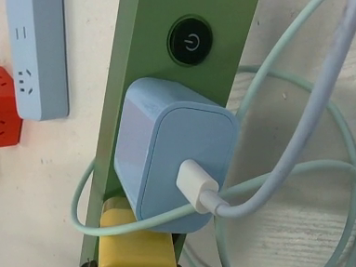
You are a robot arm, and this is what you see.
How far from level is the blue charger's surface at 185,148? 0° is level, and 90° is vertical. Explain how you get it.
Normal (right, down, forward): [0.14, 0.26, -0.96]
Up: [-0.67, 0.08, -0.74]
Result: 51°.
